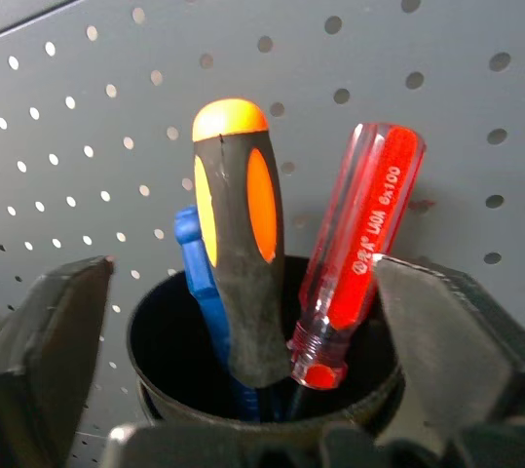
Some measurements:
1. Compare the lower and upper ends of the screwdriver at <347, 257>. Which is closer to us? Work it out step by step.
Ends: lower <303, 386>; upper <392, 124>
Axis, upper to lower (right, down, forward): [-0.25, 0.94, 0.25]
Result: Upper
